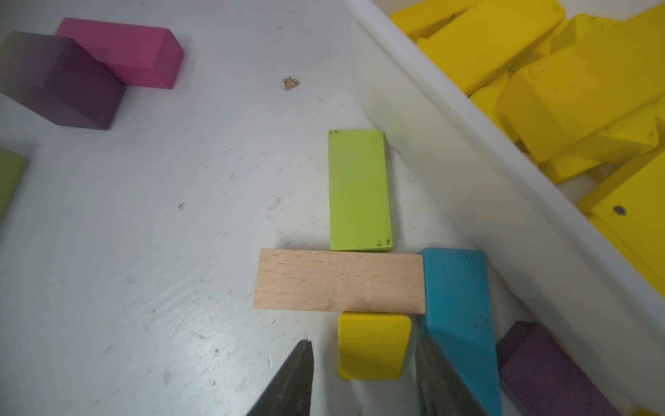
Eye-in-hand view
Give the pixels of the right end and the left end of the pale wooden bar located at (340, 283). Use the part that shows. (425, 286) and (255, 281)
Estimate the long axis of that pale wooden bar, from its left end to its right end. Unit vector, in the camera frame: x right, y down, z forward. x=1.00, y=0.03, z=-0.04
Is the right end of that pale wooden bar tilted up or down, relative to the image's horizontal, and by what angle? down by 2°
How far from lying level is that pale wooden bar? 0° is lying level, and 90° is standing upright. 1°
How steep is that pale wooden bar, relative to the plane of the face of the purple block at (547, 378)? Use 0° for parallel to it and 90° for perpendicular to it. 1°
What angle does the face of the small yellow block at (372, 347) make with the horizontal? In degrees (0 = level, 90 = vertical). 34°
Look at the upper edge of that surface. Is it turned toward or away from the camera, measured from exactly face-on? toward the camera
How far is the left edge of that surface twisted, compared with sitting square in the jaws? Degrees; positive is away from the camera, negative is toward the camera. 0
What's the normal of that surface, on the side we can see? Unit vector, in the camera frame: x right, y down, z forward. x=-0.07, y=0.27, z=-0.96
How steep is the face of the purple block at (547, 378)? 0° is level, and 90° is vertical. 2°
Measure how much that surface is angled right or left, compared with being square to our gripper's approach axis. right by 2°
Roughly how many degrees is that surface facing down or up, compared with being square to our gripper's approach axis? up by 43°
